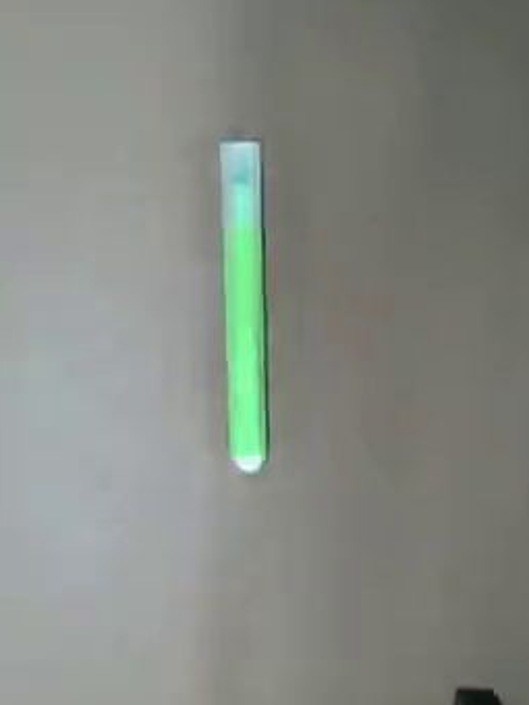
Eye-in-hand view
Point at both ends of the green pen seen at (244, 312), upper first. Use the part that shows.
(238, 141) and (250, 473)
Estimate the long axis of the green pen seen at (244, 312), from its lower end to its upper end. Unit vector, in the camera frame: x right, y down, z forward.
(-0.03, -0.98, -0.17)
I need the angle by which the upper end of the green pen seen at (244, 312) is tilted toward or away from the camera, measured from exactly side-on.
7° toward
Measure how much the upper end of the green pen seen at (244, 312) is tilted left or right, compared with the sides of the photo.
2° left
